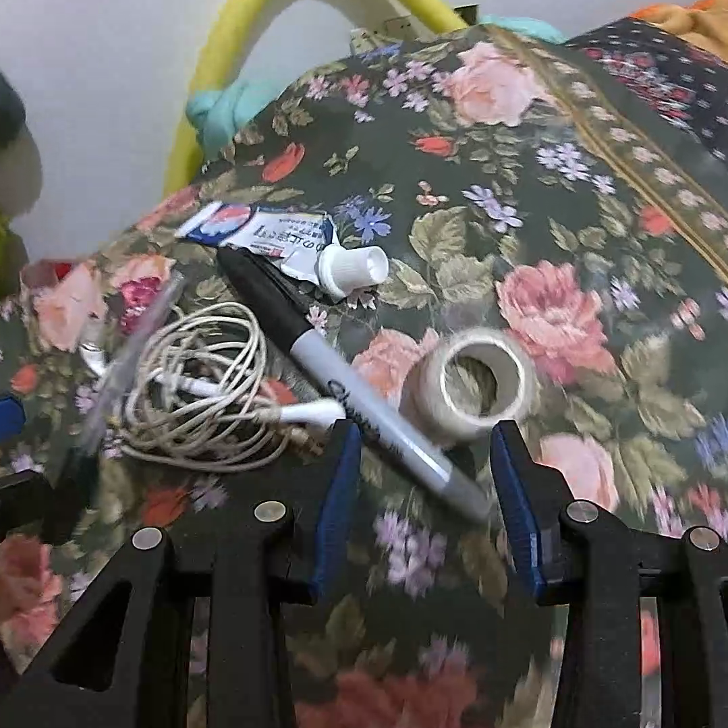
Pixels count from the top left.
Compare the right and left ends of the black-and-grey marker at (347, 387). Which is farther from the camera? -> left
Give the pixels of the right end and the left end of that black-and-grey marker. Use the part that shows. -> (486, 516) and (218, 249)
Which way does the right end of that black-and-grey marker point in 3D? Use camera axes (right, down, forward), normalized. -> [0.71, 0.69, -0.16]
